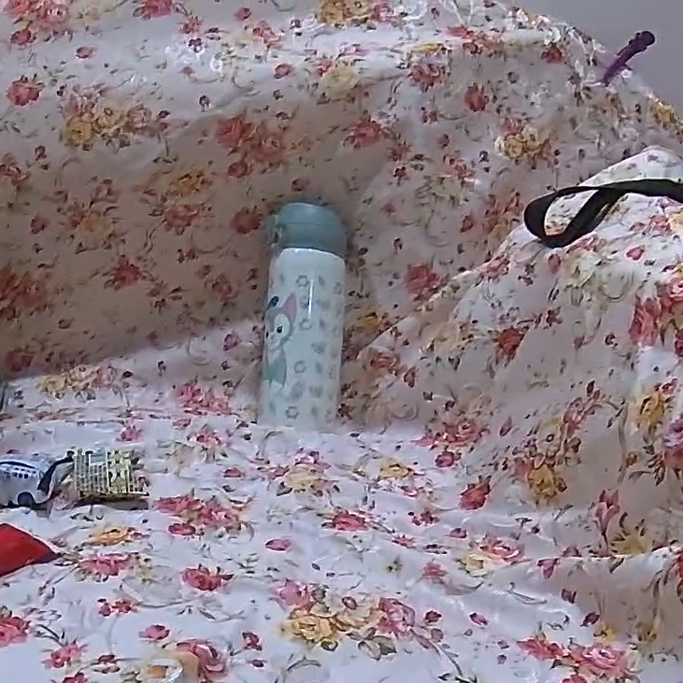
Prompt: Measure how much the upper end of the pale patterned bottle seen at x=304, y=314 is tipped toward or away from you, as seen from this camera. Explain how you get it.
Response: Ends: upper x=309, y=200; lower x=294, y=428
Axis, lower to upper (right, down, forward): (0.10, -0.98, 0.15)
Result: away from me by 11°

